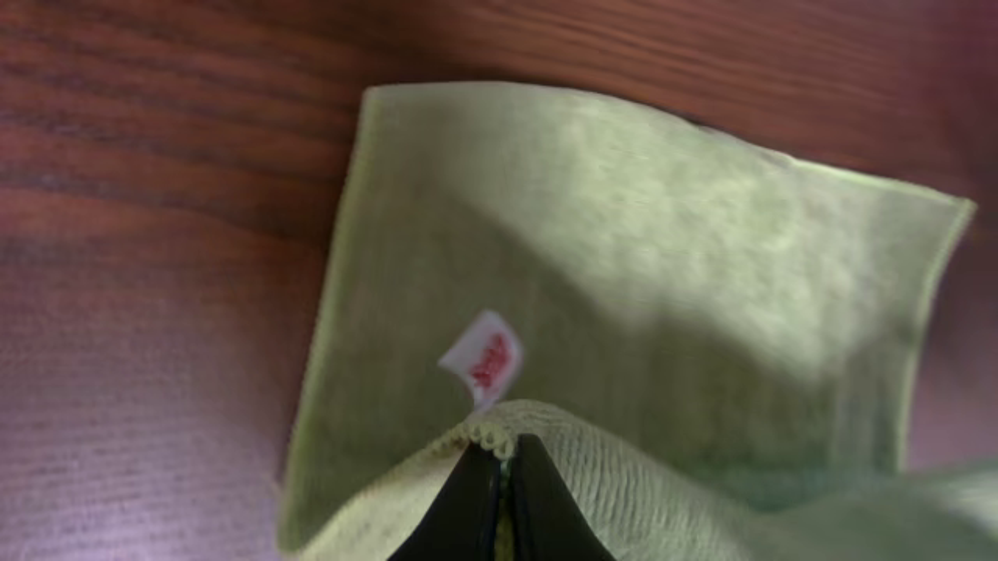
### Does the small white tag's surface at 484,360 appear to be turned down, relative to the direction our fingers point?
No.

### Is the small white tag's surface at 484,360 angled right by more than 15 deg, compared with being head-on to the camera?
Yes.

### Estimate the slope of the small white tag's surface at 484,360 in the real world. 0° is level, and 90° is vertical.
3 deg.

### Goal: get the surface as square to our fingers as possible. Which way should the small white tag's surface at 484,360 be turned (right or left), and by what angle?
Turn it left by 28 deg.

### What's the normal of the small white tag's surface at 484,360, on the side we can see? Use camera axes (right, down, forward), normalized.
[0.42, -0.06, -0.91]

